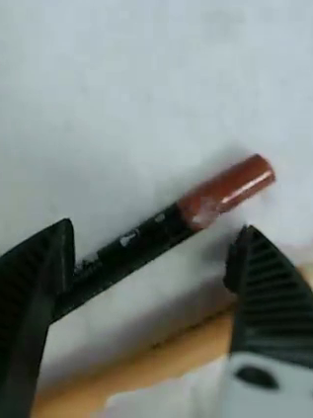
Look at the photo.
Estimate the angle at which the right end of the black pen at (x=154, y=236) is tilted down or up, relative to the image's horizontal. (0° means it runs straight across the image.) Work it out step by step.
Ends: right (x=267, y=161); left (x=44, y=310)
Result: up by 34 degrees
